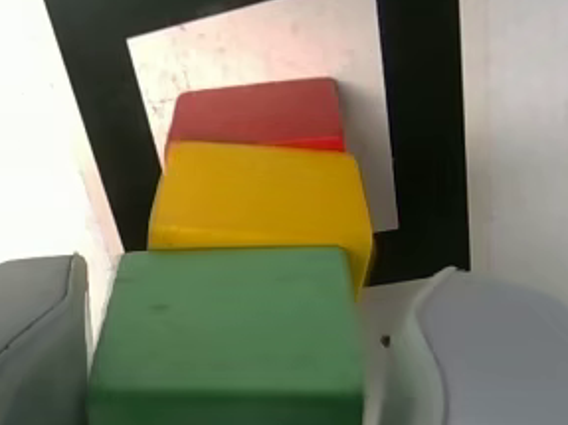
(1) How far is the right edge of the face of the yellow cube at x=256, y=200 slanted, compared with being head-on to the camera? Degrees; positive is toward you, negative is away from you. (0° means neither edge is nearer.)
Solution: -5
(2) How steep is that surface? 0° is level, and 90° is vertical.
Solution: 89 degrees.
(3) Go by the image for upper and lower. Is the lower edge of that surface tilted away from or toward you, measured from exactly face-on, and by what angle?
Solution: Toward me by 62 degrees.
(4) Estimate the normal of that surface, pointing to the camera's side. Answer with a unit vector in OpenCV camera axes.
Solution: [0.06, -0.87, -0.48]
